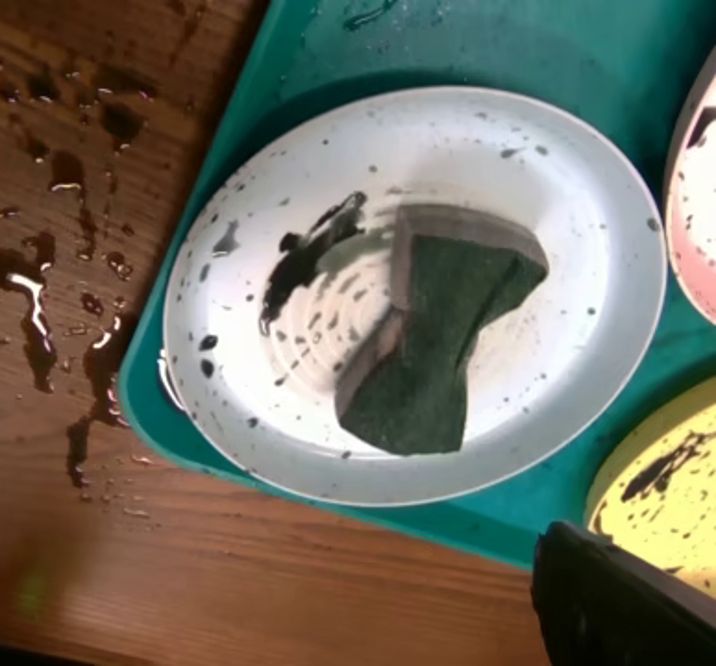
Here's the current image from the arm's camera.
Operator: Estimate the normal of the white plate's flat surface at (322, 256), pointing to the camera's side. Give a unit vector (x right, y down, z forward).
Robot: x=0.15, y=0.55, z=-0.82
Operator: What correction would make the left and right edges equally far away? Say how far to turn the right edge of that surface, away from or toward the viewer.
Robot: turn it toward the viewer by 7°
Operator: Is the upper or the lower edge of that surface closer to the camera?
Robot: the upper edge
